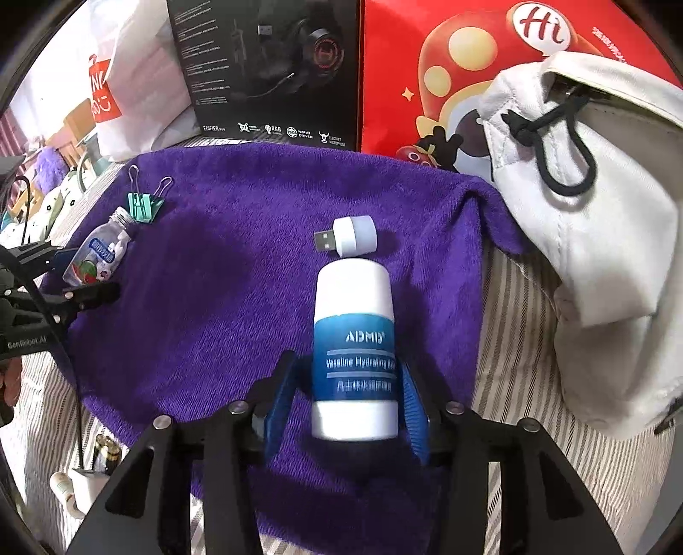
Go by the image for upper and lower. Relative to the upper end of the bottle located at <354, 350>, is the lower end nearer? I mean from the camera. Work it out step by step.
Ends: lower <357, 441>; upper <350, 258>
Axis, upper to lower (right, down, forward): [0.02, 0.85, -0.53]
Result: Yes
